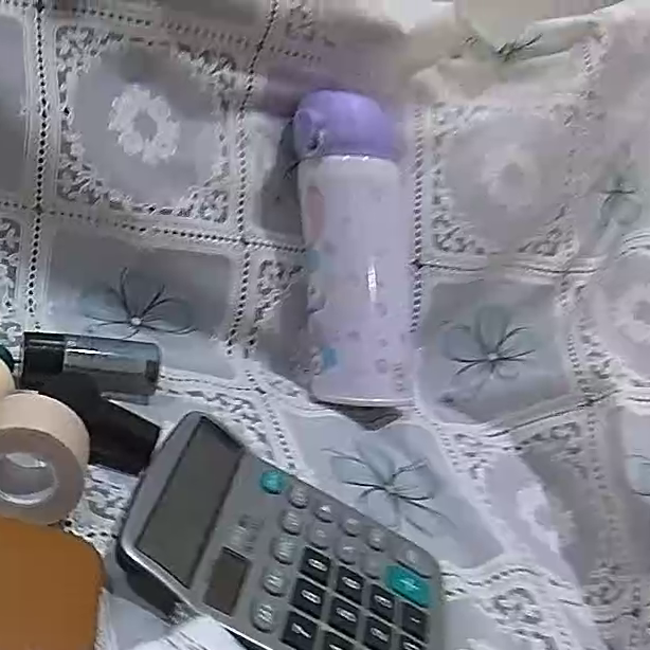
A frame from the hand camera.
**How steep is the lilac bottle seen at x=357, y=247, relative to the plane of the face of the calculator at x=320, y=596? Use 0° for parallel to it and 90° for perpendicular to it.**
57 deg

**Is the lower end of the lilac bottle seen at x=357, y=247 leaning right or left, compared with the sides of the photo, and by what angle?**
right by 3 deg

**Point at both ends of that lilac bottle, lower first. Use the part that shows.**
x=359, y=406 and x=343, y=90

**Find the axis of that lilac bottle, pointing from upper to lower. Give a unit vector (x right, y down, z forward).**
[-0.02, 1.00, 0.01]

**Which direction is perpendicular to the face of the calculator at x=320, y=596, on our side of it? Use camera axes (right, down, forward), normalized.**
[0.43, -0.82, -0.37]

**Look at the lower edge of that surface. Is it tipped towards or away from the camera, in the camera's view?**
towards

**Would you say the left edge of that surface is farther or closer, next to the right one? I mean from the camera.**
closer

